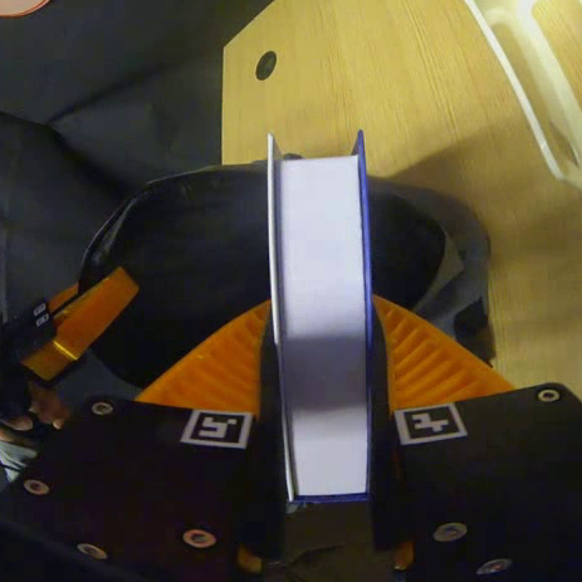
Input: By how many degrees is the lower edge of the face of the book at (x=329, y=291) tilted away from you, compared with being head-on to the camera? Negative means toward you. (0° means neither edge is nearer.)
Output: 0
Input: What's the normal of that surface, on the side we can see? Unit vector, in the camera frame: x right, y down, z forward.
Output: x=-0.05, y=0.01, z=-1.00
